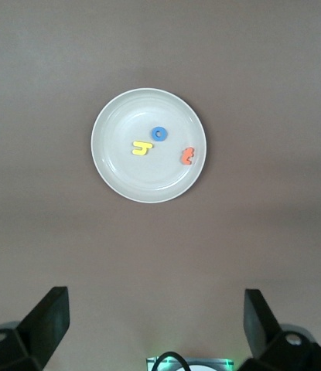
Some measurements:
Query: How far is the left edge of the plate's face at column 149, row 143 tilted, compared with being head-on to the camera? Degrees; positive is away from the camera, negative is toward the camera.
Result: 8
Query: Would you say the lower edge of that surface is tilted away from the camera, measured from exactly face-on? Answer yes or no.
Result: Yes
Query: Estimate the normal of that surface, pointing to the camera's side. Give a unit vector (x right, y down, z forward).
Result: x=-0.10, y=0.30, z=-0.95
